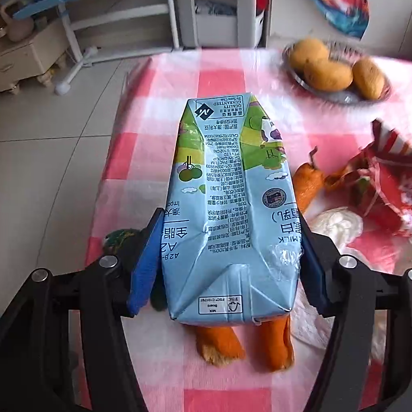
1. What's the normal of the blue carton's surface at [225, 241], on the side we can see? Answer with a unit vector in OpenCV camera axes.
[-0.22, -0.57, -0.79]
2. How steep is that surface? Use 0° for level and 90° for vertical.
14°
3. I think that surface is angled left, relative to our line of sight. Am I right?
yes
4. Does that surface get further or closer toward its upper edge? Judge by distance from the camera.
further
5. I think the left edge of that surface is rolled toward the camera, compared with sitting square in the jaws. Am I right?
no
